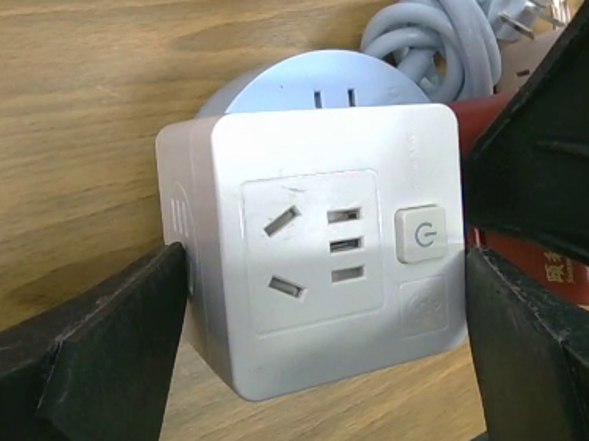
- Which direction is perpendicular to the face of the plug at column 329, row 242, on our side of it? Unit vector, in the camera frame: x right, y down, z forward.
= [0.34, 0.08, -0.94]
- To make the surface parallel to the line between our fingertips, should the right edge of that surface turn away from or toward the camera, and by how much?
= Turn it toward the camera by 25 degrees
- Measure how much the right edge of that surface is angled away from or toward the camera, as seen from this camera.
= Away by 23 degrees
